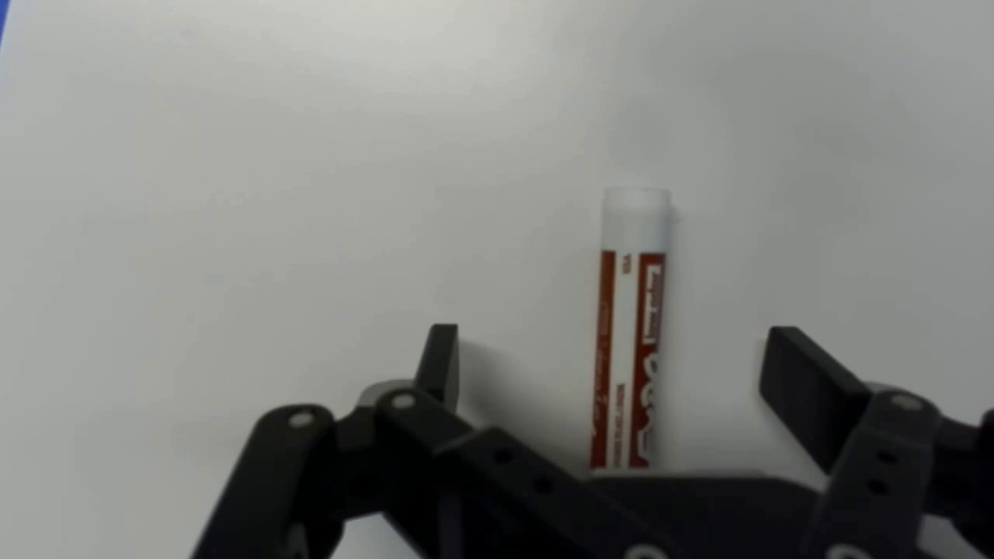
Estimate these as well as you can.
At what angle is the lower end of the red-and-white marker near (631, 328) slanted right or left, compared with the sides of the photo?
Left by 4 deg.
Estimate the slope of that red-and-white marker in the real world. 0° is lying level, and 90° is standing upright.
5 deg.
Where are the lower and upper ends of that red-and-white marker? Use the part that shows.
(622, 473) and (640, 187)
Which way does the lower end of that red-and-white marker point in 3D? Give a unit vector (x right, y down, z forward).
x=-0.06, y=1.00, z=0.00
